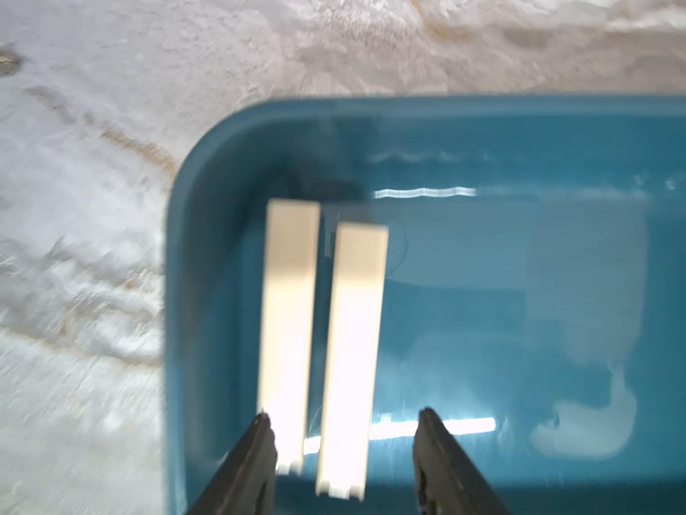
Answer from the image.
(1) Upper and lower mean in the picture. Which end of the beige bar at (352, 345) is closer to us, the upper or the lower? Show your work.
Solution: Ends: upper (362, 224); lower (339, 497)
Axis, lower to upper (right, down, forward): [0.09, -0.99, -0.08]
Result: Upper
